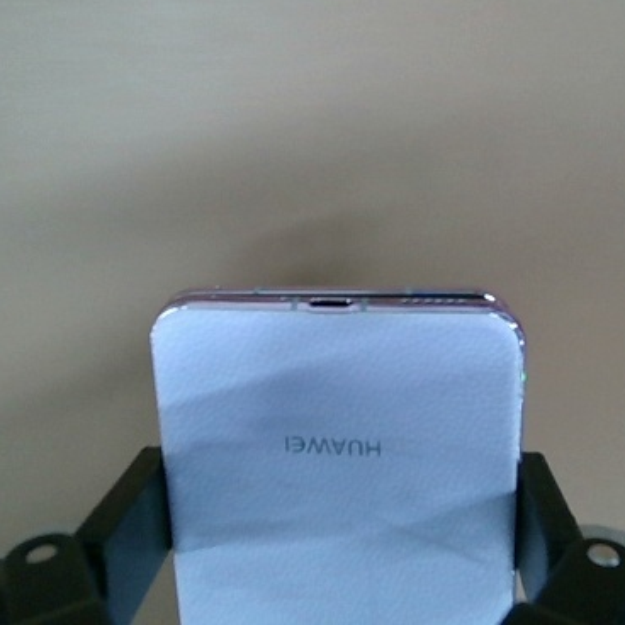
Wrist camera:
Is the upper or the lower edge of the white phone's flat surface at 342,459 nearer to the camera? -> Upper
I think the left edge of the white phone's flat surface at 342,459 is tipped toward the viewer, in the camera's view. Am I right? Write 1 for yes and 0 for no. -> 0
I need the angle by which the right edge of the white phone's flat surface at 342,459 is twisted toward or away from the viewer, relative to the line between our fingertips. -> Toward by 5°
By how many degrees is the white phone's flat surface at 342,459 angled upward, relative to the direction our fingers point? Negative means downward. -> -6
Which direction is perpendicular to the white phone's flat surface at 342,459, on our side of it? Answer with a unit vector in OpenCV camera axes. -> x=-0.19, y=0.32, z=-0.93
